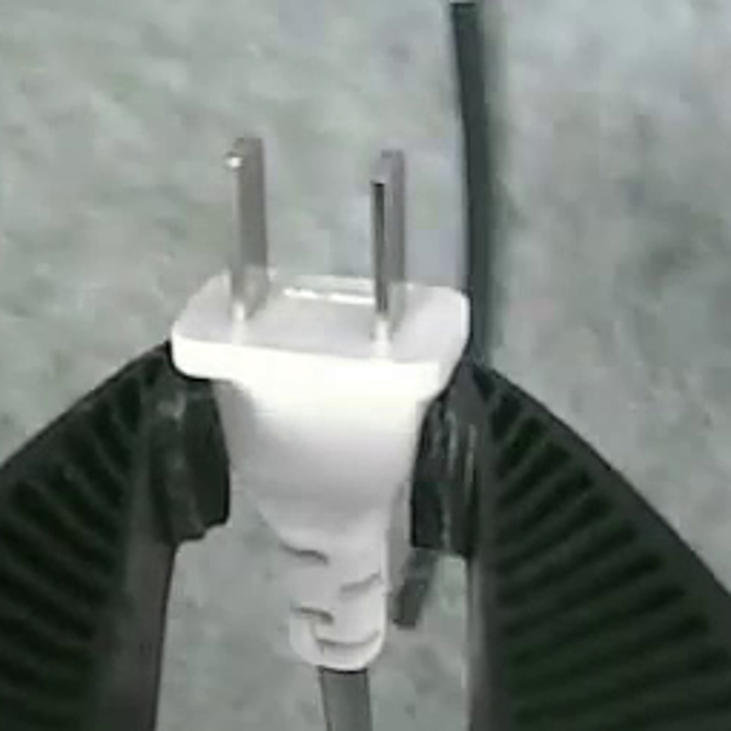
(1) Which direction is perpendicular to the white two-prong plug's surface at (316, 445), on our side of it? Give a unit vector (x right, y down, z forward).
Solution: x=-0.15, y=0.49, z=-0.86
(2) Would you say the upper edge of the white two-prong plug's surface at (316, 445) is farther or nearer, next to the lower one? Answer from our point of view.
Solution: Nearer.
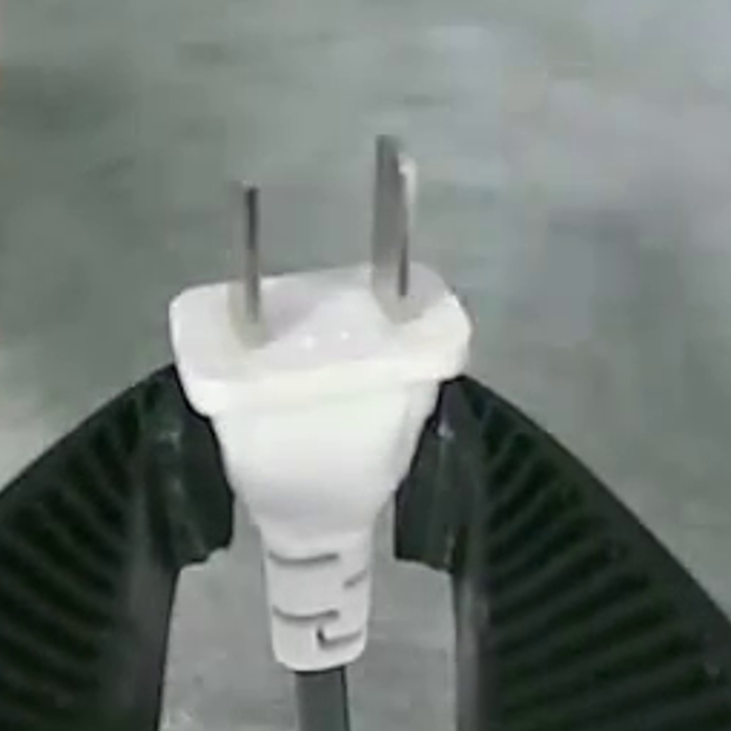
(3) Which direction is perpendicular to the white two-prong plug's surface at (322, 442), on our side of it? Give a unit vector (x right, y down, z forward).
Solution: x=0.16, y=0.55, z=-0.82
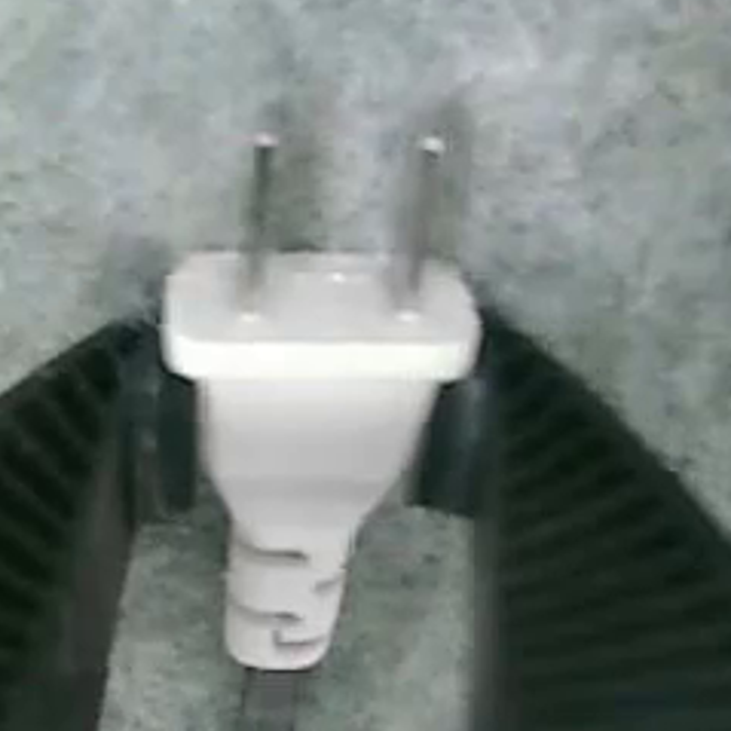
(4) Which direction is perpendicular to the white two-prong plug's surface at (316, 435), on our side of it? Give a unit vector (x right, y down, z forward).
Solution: x=0.10, y=0.60, z=-0.79
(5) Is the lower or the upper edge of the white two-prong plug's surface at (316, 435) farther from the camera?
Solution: Lower.
